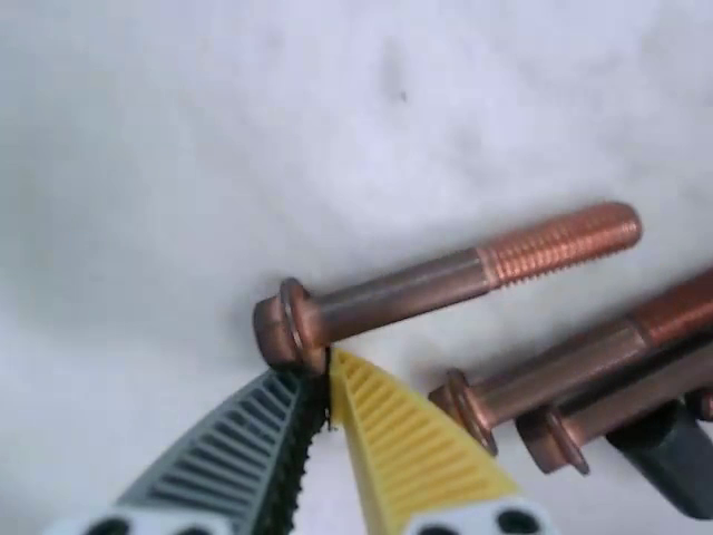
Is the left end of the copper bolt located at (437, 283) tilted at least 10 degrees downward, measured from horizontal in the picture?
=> yes
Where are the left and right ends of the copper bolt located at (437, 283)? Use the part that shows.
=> (258, 342) and (638, 217)
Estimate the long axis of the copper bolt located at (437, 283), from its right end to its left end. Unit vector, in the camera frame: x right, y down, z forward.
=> x=-0.95, y=0.32, z=0.06
